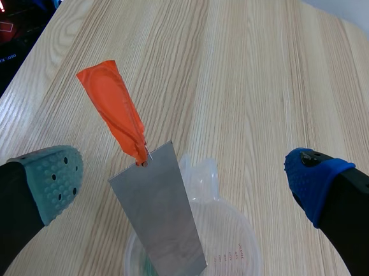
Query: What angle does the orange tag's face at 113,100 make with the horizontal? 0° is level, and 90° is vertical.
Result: 41°
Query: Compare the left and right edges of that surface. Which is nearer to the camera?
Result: the left edge
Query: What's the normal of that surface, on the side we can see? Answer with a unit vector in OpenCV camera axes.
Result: x=0.60, y=0.11, z=-0.79
